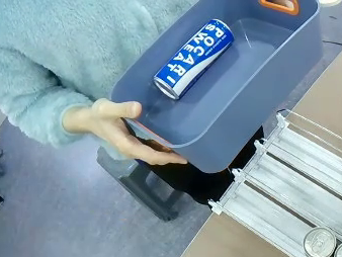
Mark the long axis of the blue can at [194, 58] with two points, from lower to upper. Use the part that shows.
[162, 92] and [228, 26]
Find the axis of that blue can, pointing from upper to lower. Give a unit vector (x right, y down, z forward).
(-0.64, 0.76, -0.15)
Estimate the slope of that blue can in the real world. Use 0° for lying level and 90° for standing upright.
1°
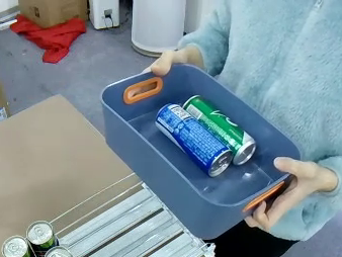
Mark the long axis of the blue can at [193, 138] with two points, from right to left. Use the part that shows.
[225, 168] and [161, 109]
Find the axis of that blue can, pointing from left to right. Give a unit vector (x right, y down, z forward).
(0.63, 0.59, -0.52)
